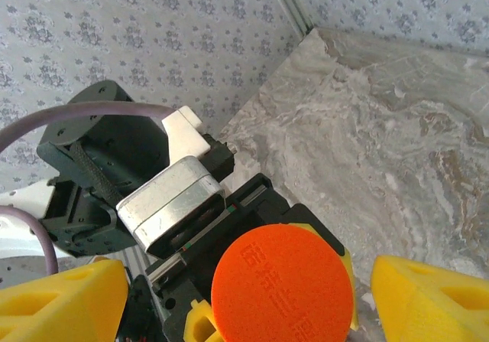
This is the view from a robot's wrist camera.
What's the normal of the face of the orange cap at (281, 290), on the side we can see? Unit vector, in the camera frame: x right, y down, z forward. x=-0.08, y=-0.47, z=-0.88
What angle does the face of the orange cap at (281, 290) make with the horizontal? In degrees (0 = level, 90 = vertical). 29°
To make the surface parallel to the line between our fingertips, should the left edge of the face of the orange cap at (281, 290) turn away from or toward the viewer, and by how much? turn it toward the viewer by 4°
